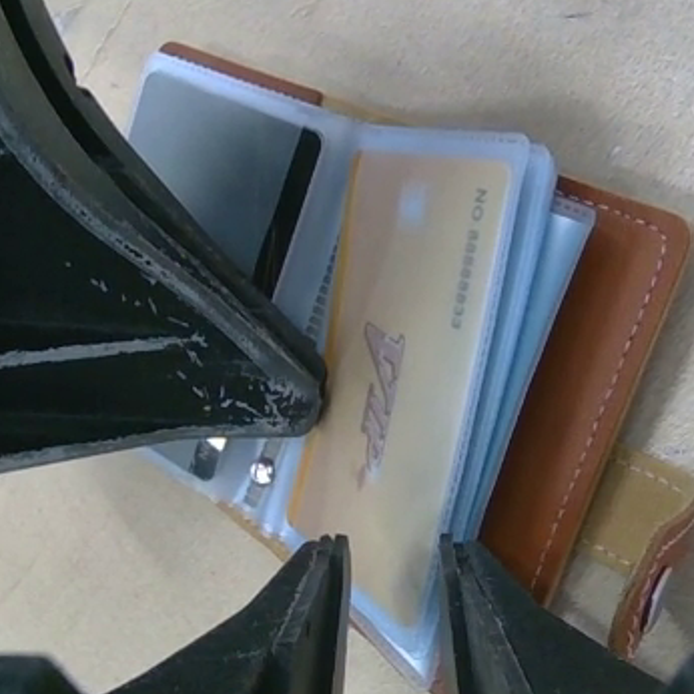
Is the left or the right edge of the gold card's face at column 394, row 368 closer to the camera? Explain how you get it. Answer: Normal (right, down, forward): x=-0.82, y=-0.06, z=-0.56
Result: Right
